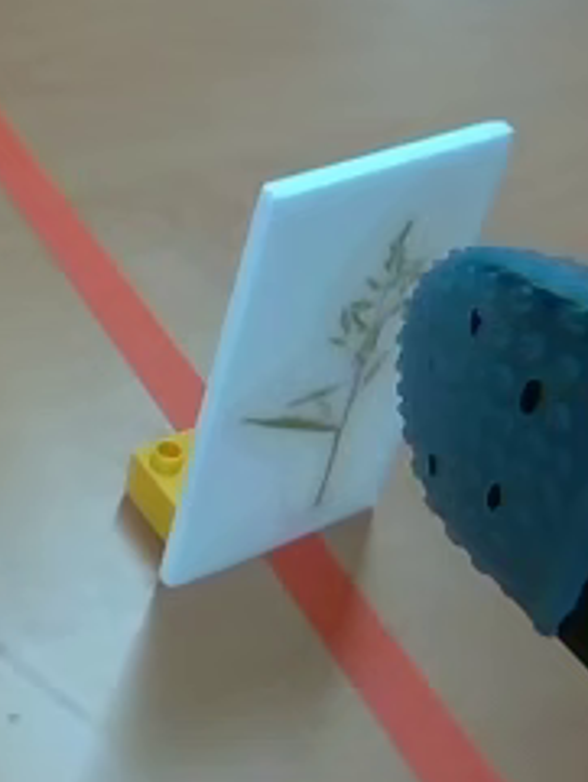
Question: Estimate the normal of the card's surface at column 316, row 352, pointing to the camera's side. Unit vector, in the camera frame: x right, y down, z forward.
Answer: x=0.61, y=0.62, z=-0.49

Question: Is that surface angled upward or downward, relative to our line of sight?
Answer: Down

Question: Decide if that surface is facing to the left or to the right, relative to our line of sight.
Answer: Right

